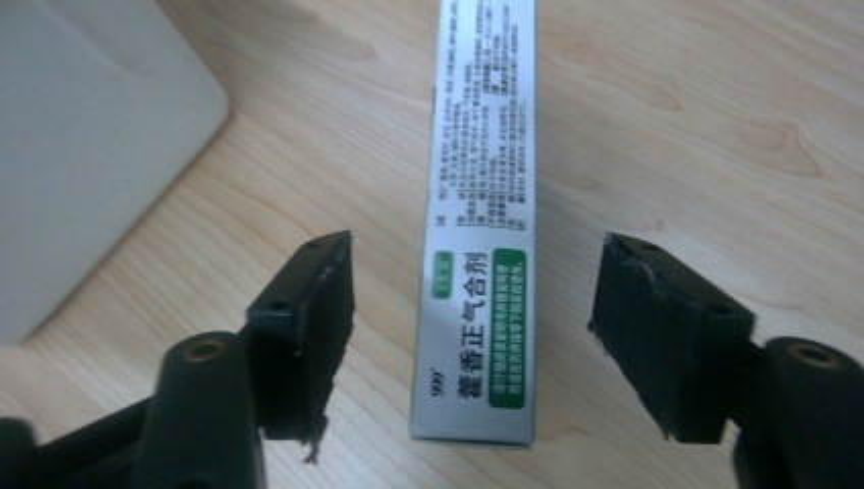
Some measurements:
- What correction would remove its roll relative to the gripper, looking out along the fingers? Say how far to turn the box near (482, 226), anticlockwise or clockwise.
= Turn it anticlockwise by 5 deg
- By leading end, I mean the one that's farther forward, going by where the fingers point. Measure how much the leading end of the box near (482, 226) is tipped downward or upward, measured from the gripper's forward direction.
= Up by 57 deg
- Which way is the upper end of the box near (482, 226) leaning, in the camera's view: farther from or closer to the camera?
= Farther
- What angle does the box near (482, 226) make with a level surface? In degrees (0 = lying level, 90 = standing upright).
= 1 deg
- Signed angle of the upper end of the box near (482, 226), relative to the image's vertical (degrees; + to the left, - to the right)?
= -3
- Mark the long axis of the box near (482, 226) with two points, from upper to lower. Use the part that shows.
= (494, 0) and (471, 443)
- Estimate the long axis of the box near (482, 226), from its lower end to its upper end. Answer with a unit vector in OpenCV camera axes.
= x=0.08, y=-0.96, z=0.27
